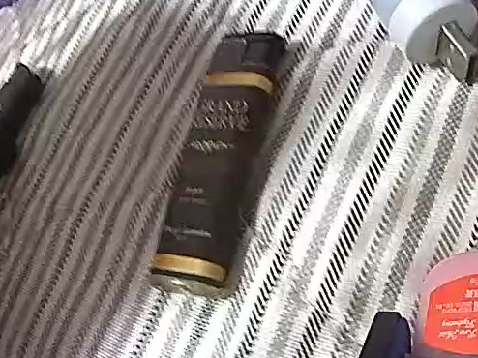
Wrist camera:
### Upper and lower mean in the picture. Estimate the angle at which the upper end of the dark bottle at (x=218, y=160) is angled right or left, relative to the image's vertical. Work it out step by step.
Ends: upper (x=256, y=27); lower (x=190, y=294)
Result: 14 degrees right

